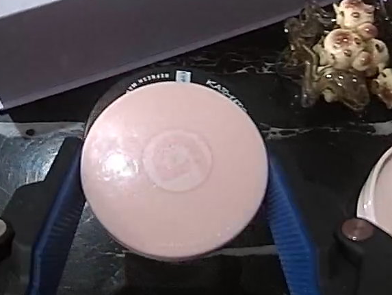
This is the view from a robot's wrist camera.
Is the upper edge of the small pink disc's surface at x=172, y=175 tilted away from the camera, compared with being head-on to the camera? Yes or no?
yes
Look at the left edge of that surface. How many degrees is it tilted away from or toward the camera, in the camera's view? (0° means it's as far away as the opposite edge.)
toward the camera by 1 degree
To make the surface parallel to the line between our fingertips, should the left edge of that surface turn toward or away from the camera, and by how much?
turn it away from the camera by 1 degree
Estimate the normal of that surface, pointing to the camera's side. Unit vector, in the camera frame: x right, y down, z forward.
[0.07, -0.32, -0.94]
